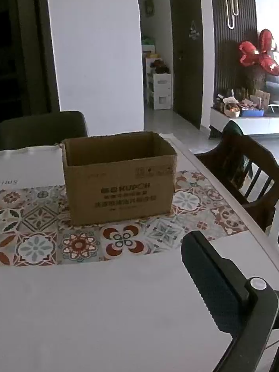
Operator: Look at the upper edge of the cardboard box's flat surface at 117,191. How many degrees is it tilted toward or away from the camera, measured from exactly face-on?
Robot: toward the camera by 35°
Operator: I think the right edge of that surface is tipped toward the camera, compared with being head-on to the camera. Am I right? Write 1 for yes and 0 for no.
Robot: 0
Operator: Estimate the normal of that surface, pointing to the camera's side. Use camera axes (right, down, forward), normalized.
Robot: [0.26, 0.54, -0.80]
